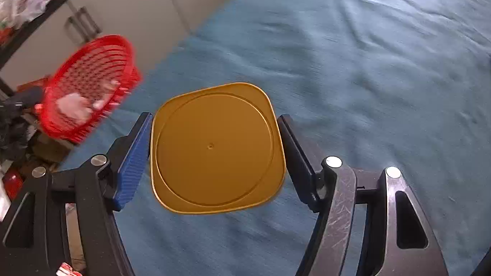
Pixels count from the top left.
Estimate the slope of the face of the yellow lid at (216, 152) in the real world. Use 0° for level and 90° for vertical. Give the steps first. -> Normal (right, down, forward): [-0.10, -0.32, -0.94]
Up: [-0.14, -0.36, -0.92]
Result: 4 deg
